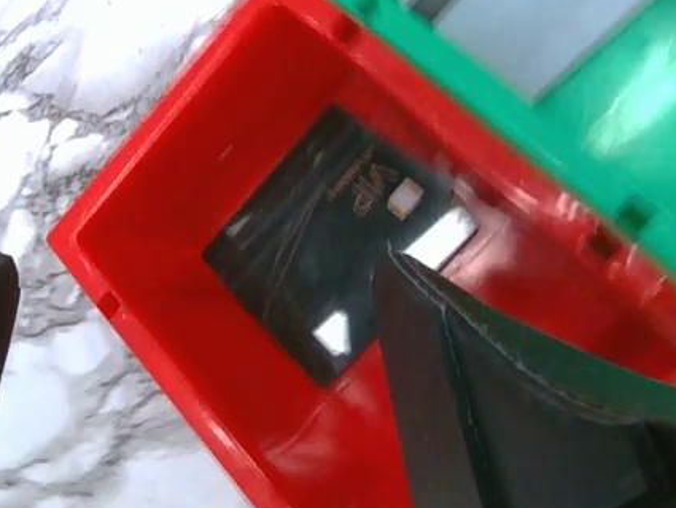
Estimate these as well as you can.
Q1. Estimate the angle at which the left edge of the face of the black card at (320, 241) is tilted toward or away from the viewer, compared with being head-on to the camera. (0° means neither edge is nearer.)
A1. Away from the viewer by 12°

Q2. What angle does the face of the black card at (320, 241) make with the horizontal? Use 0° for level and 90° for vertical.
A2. 2°

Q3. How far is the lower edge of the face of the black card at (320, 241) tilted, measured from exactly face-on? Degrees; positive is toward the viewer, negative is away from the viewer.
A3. 2

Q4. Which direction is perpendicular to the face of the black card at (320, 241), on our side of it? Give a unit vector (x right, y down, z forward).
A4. (-0.19, -0.02, -0.98)

